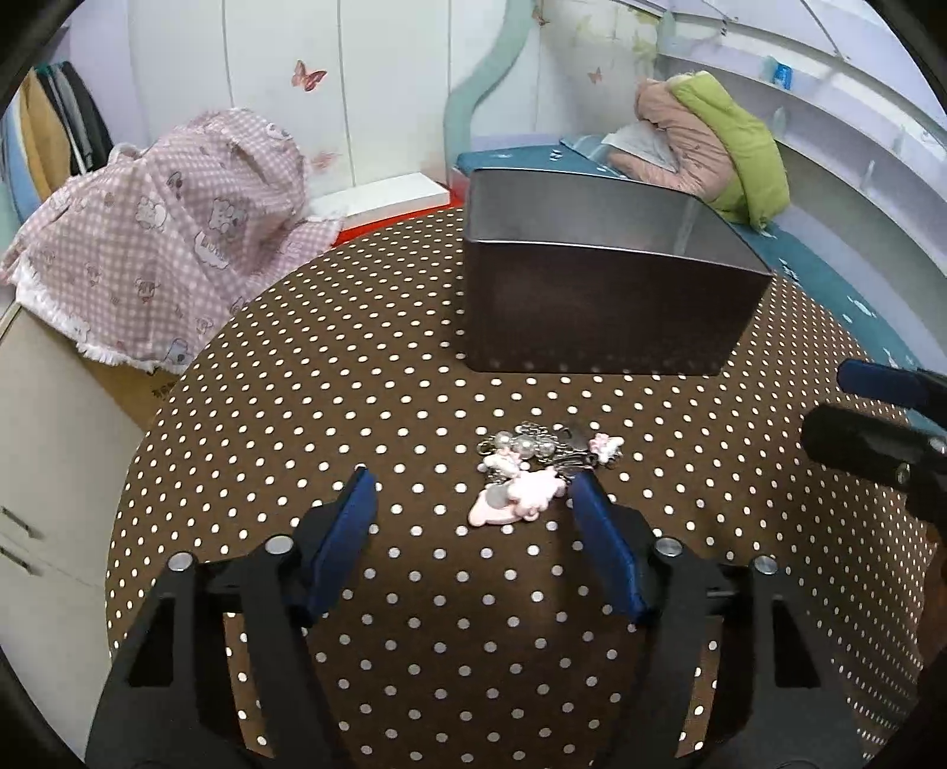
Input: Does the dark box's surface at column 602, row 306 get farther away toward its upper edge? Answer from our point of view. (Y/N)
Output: N
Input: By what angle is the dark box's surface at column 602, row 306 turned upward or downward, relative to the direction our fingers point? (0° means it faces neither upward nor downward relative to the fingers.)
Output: 35° down
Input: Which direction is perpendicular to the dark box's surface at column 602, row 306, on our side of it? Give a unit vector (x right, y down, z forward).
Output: x=-0.02, y=0.77, z=-0.63
